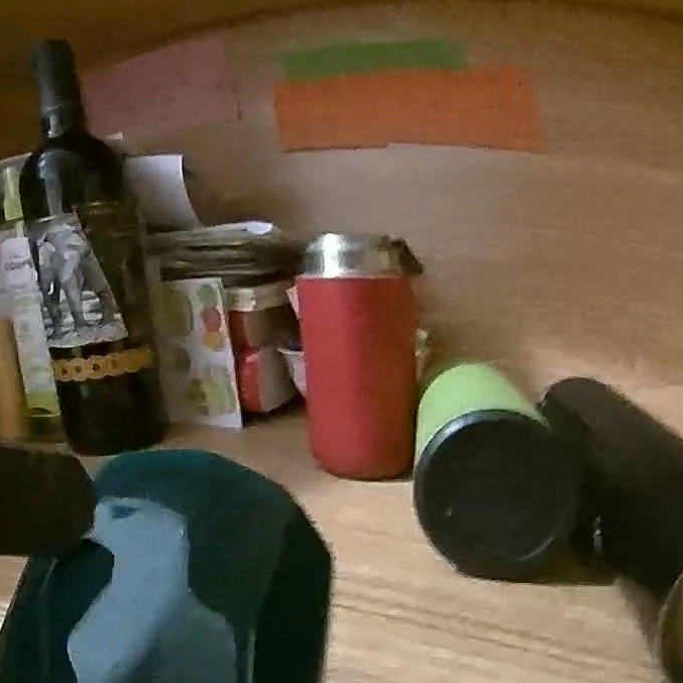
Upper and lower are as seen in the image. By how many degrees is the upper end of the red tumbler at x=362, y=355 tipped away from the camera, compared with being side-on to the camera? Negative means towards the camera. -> -8
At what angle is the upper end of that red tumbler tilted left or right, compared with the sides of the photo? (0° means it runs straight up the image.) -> left by 4 degrees
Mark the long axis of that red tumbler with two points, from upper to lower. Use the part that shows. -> x=350, y=233 and x=368, y=479
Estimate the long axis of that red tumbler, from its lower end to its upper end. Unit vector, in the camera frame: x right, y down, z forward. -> (-0.05, -0.99, -0.10)
